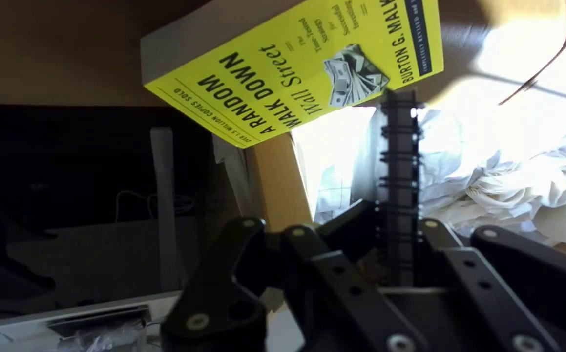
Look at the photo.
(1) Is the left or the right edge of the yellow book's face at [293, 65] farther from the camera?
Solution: Right.
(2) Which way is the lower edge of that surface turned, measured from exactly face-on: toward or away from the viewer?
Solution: Away.
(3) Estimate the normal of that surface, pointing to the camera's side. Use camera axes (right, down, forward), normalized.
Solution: [0.18, 0.88, -0.44]
